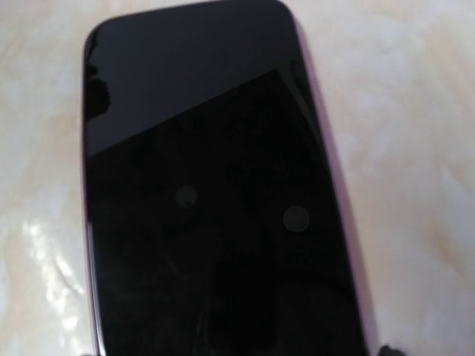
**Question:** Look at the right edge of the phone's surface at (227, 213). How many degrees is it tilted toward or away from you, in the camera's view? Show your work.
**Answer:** Normal (right, down, forward): [0.08, -0.21, -0.98]
Result: away by 3°

